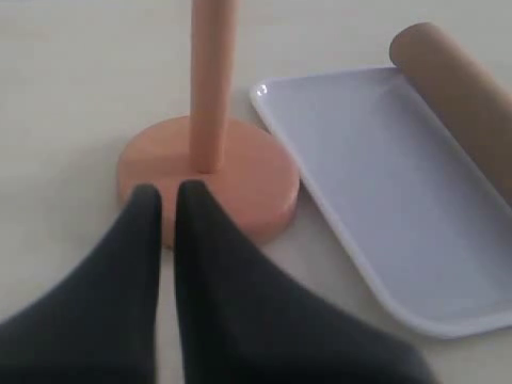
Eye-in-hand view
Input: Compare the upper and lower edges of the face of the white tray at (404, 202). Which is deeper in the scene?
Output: The upper edge.
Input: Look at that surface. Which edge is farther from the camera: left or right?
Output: The right edge.
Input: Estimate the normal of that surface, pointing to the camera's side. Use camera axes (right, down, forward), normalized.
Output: [0.11, -0.72, -0.69]
